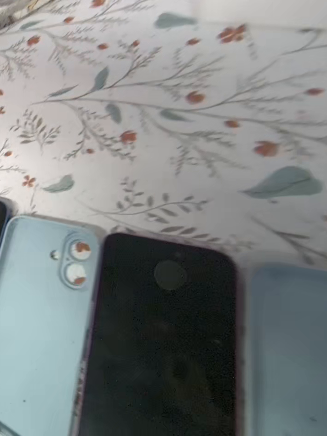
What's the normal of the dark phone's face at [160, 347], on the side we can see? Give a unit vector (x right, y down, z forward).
x=-0.01, y=-0.31, z=-0.95

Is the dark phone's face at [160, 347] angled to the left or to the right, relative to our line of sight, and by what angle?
1° left

